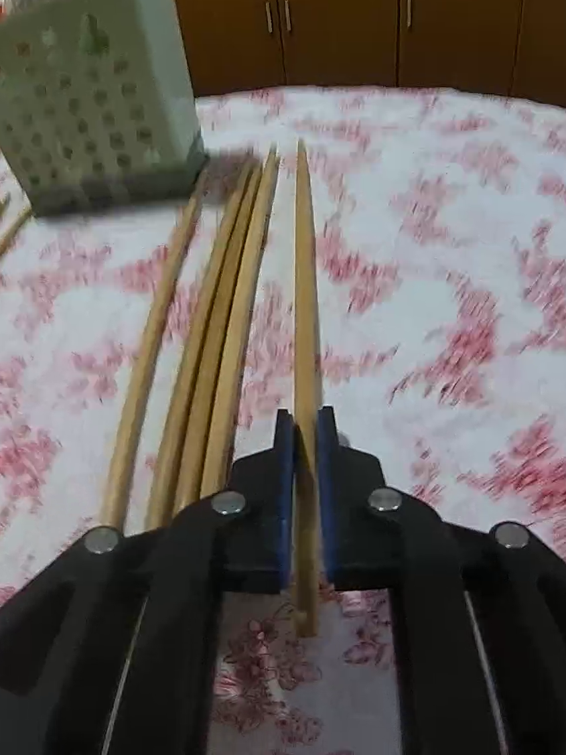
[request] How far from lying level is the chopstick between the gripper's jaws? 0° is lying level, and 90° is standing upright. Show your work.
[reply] Ends: upper x=303, y=140; lower x=307, y=636
Axis, lower to upper (right, down, forward): (0.03, -0.84, 0.55)
Up: (-0.11, -0.51, -0.86)
Result: 3°
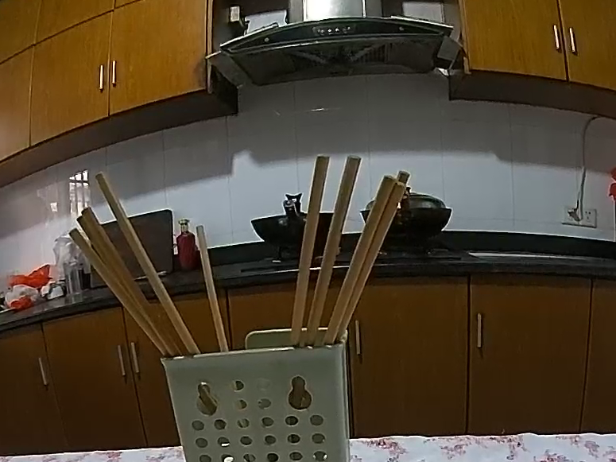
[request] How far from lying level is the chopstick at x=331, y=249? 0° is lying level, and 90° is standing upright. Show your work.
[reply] Ends: lower x=309, y=344; upper x=355, y=156
Axis, upper to lower (right, down, forward): (-0.19, 0.93, 0.31)
Up: (-0.06, -1.00, 0.03)
Result: 66°
